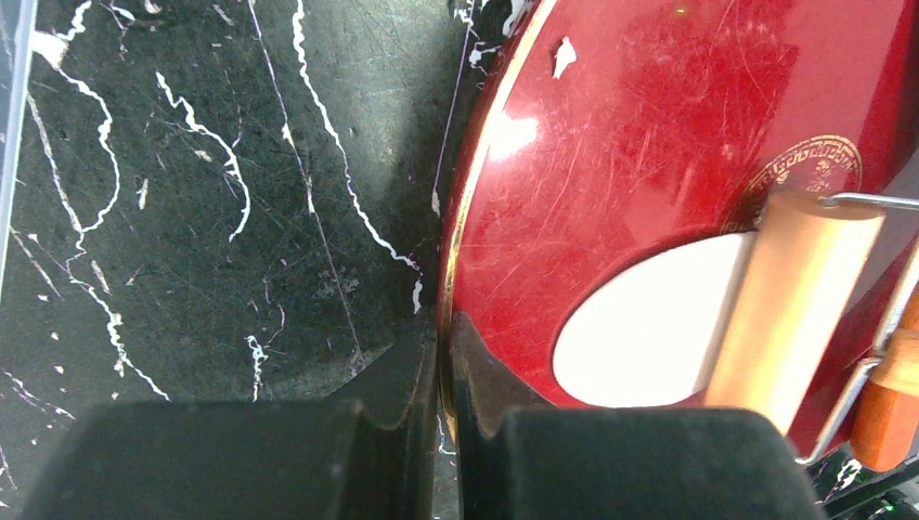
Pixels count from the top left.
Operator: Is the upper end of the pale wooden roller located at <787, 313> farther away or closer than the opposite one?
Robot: closer
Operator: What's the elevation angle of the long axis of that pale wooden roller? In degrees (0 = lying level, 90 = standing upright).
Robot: 2 degrees
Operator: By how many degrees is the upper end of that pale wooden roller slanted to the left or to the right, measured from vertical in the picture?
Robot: right by 23 degrees
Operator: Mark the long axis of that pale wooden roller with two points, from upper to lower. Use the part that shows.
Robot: <835, 198> and <742, 422>
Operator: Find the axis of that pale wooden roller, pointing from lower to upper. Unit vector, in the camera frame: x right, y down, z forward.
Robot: [0.00, -0.88, -0.47]
